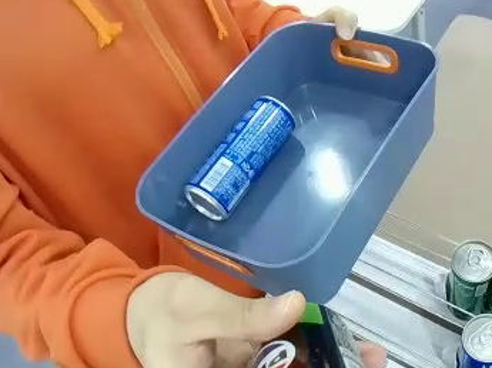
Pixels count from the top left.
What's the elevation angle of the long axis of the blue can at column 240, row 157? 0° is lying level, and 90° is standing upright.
0 degrees.

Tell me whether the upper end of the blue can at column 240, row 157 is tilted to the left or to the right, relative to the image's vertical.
To the right.

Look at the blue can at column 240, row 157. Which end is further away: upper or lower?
The upper end.

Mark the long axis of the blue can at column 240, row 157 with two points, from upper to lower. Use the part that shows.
column 281, row 102 and column 201, row 212

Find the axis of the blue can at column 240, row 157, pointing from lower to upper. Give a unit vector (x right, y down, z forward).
x=0.54, y=-0.76, z=0.36

